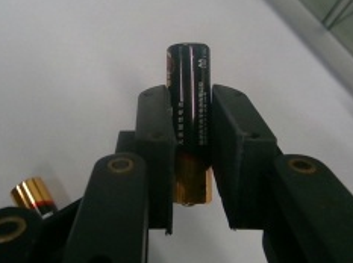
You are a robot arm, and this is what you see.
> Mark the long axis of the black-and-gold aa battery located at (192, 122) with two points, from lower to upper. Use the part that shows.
(192, 204) and (191, 42)
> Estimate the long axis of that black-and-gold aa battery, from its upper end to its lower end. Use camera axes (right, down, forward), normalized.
x=0.00, y=1.00, z=0.09
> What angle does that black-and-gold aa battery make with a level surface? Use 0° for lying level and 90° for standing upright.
17 deg
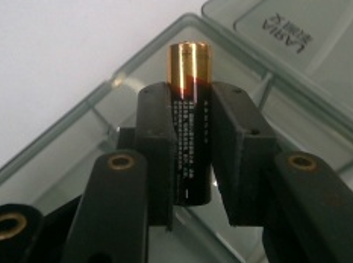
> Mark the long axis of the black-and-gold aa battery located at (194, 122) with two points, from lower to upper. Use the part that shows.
(195, 205) and (192, 42)
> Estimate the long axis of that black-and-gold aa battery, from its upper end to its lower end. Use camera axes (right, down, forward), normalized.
x=0.01, y=1.00, z=-0.02
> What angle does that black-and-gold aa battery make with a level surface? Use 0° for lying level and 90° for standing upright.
19 deg
